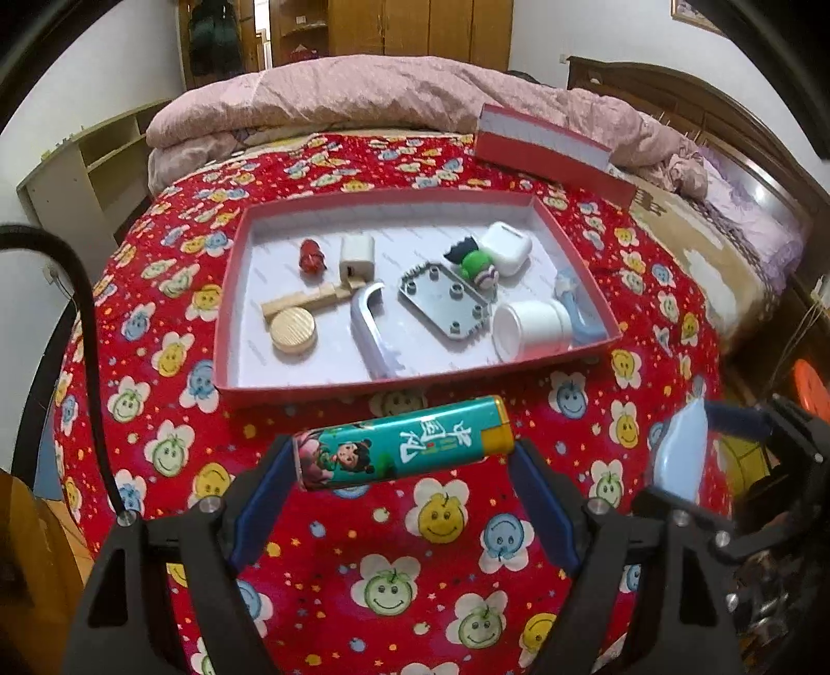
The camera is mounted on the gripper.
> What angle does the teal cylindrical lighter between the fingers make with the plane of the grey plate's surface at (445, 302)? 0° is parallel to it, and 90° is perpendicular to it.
1 degree
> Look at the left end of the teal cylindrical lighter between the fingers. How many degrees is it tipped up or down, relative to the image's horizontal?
Down by 11 degrees
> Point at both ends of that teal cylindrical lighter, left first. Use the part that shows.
(296, 464) and (510, 424)
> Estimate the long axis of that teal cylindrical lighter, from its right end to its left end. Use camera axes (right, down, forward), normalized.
[-0.98, 0.16, -0.14]
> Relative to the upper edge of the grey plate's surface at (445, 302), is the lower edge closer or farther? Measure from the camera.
Closer
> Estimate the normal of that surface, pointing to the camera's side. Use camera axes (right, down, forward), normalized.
[0.06, -0.49, -0.87]
